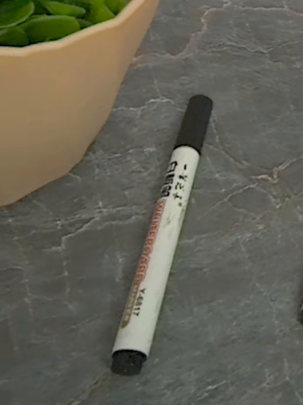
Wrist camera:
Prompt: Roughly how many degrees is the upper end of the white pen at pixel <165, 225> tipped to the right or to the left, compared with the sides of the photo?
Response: 16° right

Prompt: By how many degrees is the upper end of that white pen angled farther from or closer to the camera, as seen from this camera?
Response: 31° farther

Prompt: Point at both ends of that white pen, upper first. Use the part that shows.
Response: <202, 95> and <123, 374>

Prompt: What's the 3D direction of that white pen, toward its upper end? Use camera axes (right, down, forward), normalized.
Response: [0.22, -0.83, 0.51]

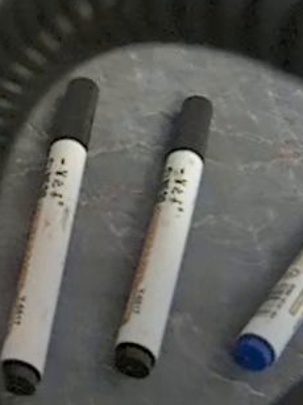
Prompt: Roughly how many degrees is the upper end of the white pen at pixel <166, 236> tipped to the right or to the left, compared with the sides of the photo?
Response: 14° right

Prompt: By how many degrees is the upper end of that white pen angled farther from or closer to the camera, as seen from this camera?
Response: 43° farther

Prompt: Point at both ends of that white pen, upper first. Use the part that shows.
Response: <201, 95> and <132, 376>

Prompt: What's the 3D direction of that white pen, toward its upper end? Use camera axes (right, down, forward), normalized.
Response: [0.19, -0.70, 0.68]

